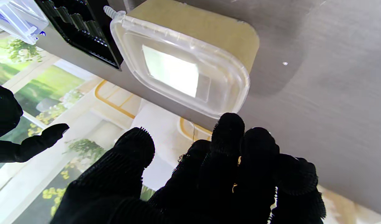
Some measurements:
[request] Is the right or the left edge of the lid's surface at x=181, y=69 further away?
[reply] The left edge.
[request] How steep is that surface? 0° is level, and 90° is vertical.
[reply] 2°.
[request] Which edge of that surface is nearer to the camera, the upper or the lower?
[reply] The upper edge.
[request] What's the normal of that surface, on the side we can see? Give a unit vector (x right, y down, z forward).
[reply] [-0.51, 0.76, -0.41]
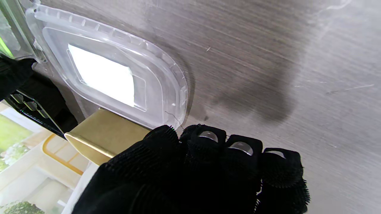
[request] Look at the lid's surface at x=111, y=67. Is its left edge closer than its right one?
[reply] No.
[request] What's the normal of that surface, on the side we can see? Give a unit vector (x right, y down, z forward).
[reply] [-0.38, 0.70, -0.60]
